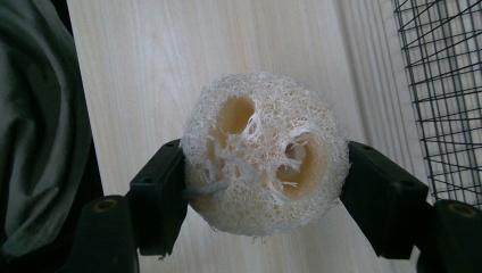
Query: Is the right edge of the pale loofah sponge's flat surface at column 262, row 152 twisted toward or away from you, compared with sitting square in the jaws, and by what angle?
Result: 4 degrees toward me
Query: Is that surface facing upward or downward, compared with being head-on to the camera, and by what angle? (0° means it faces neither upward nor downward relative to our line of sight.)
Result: 4 degrees upward
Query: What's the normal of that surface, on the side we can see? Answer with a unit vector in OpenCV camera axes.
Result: [-0.06, -0.13, -0.99]
